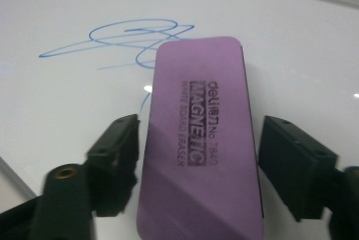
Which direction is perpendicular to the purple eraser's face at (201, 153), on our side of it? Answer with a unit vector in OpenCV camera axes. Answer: (-0.13, -0.31, -0.94)
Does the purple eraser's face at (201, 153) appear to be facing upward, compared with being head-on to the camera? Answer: Yes.
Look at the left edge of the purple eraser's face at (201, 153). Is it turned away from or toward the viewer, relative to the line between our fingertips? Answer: Away.
